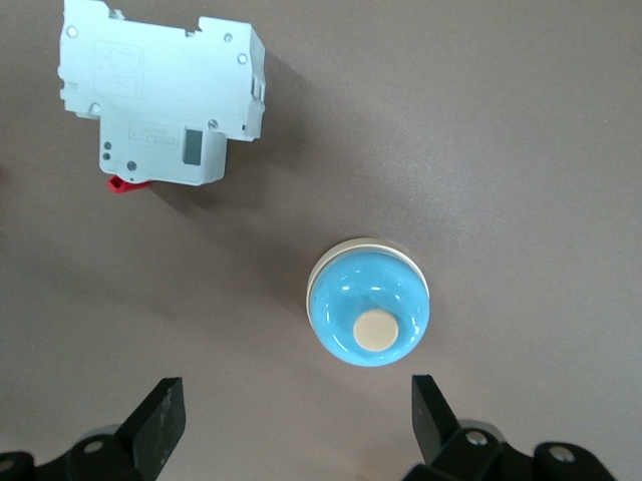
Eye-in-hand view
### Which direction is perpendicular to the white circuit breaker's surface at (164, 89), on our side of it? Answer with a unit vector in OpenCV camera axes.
x=0.00, y=0.23, z=-0.97

